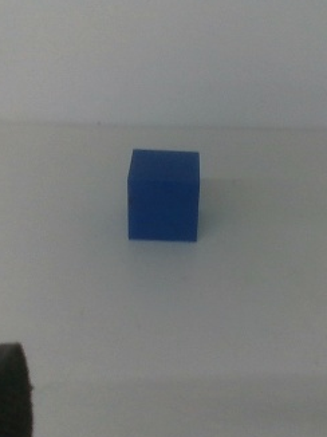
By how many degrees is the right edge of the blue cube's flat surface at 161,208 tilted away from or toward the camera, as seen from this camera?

2 degrees toward the camera.

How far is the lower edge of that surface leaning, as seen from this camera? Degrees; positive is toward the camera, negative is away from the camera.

-36

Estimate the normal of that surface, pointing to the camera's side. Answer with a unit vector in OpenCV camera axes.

[-0.03, 0.60, -0.80]

